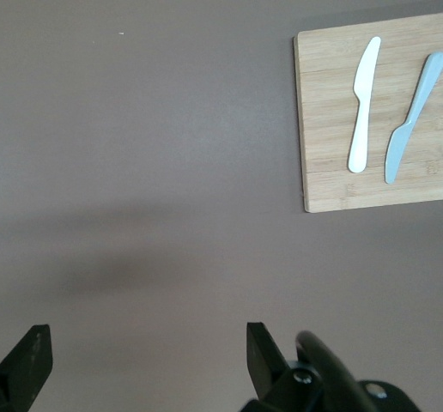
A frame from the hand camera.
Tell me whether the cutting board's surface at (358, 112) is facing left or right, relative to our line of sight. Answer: right
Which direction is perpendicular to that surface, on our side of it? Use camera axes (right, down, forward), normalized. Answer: (0.12, 0.12, -0.98)
